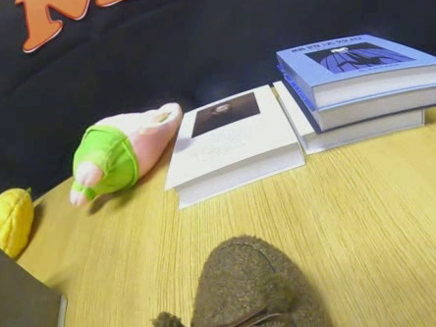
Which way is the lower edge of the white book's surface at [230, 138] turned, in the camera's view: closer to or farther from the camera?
Closer to the camera
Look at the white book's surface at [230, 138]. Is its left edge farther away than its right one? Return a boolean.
True
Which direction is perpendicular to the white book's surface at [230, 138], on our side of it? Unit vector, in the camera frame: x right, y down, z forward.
(-0.41, -0.78, -0.48)
